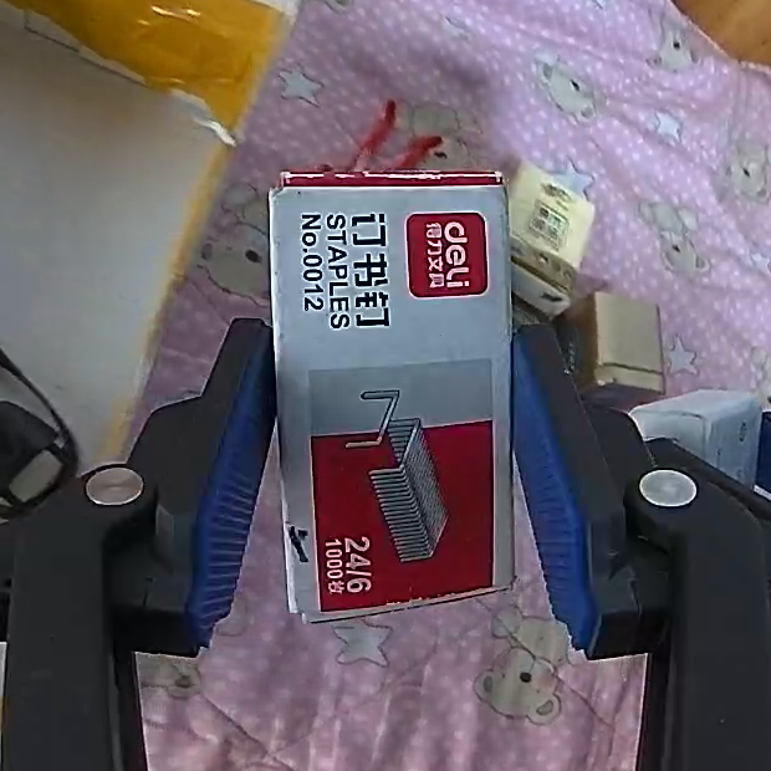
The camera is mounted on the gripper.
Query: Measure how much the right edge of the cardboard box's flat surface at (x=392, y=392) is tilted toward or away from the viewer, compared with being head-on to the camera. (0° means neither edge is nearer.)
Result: away by 14°
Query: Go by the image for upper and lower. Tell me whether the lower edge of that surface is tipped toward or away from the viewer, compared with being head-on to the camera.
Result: away
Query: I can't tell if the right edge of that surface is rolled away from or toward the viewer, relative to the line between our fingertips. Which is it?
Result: away
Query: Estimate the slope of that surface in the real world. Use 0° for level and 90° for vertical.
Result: 22°
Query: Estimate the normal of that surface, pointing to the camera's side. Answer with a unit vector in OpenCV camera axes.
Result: [0.23, 0.13, -0.96]
